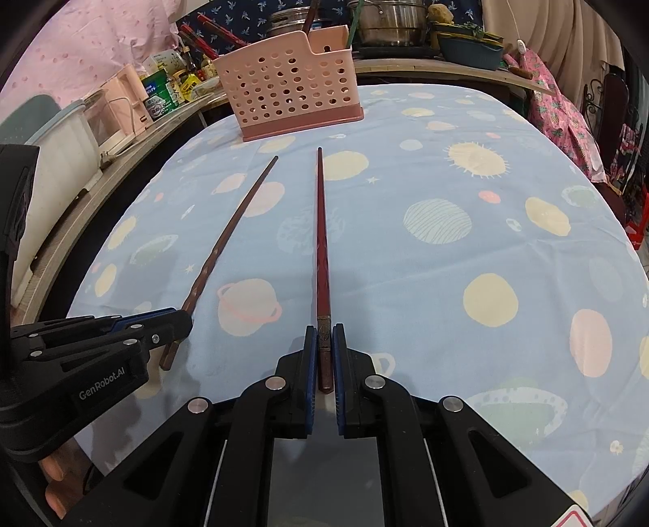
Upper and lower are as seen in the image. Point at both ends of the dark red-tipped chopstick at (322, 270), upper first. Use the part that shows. (319, 147) and (325, 393)
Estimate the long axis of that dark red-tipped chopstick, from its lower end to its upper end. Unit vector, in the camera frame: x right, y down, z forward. (-0.02, -0.76, 0.65)
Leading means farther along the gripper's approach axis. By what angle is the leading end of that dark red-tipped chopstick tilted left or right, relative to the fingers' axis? left by 2 degrees
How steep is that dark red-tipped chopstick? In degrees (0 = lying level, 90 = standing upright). 2 degrees
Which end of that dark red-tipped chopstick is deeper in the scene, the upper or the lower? upper
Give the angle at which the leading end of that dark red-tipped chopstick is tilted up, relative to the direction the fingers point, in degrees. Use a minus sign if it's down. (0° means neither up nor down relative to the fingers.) 37
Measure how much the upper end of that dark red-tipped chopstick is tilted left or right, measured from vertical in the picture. left by 1 degree
